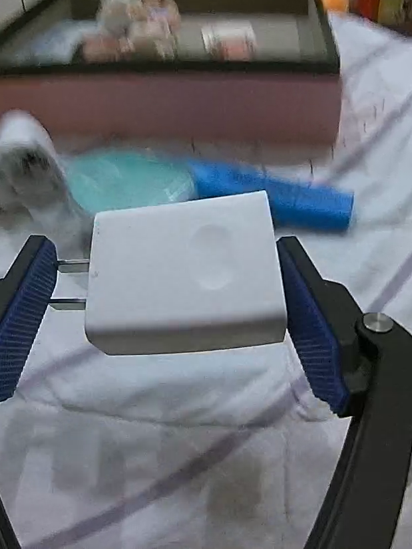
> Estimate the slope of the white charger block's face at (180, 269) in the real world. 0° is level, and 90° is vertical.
11 degrees
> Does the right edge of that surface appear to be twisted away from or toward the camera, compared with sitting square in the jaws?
toward
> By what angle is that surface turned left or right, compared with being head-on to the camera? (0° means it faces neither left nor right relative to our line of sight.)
9 degrees left
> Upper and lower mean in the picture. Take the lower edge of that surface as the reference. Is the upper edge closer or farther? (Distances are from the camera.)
farther
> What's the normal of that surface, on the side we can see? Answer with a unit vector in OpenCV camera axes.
x=-0.09, y=-0.39, z=-0.92
